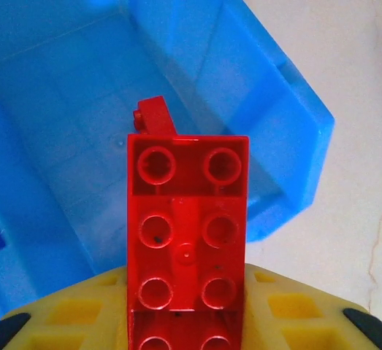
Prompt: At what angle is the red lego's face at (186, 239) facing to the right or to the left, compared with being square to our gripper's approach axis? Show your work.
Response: Normal (right, down, forward): x=0.09, y=0.01, z=-1.00
Fingers: x=-0.02, y=-0.43, z=0.90
Result: 4° right

